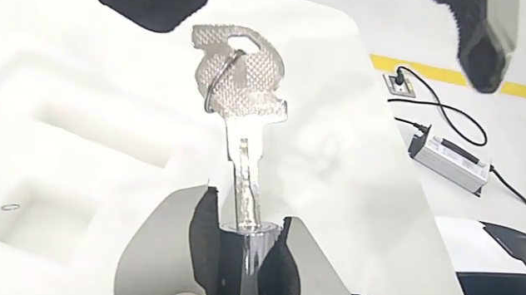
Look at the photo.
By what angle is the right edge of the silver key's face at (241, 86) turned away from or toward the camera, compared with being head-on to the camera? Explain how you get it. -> Normal (right, down, forward): (0.09, -0.16, -0.98)
Result: away by 2 degrees
